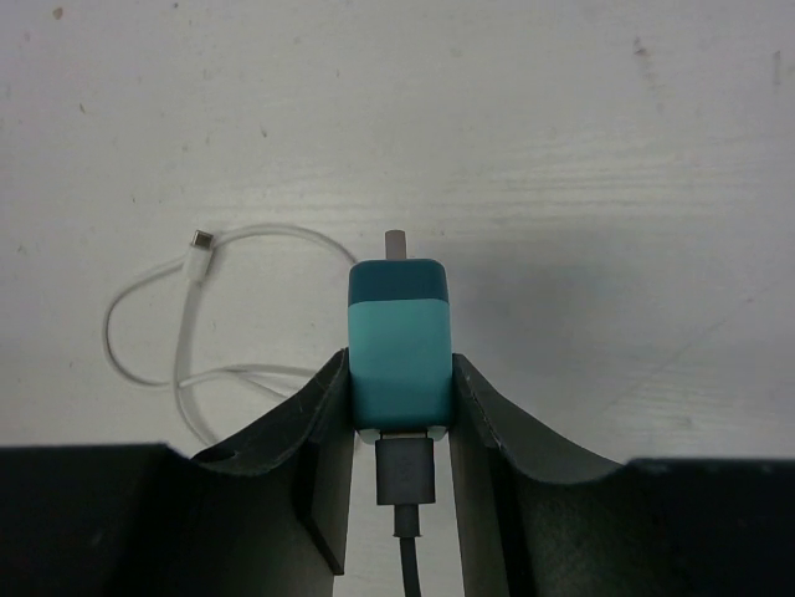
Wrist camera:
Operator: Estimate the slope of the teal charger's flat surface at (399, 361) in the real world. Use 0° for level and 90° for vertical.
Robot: 25°
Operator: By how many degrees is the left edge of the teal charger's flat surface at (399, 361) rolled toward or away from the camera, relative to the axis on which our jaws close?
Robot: 0°
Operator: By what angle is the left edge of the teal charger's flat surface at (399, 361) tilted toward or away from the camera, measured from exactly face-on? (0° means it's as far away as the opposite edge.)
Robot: away from the camera by 1°
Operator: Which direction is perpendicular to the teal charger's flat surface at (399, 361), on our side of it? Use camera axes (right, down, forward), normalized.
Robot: (-0.02, -0.19, -0.98)
